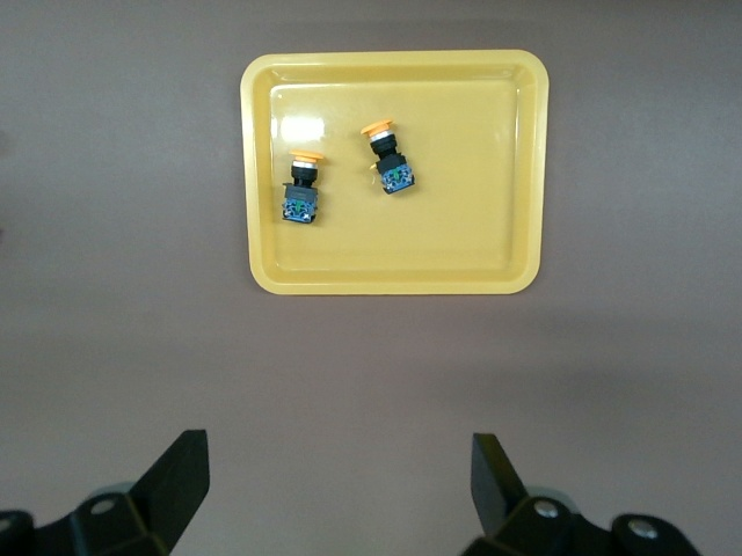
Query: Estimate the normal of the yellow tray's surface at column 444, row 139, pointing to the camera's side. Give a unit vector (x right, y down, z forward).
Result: [-0.04, 0.17, -0.98]
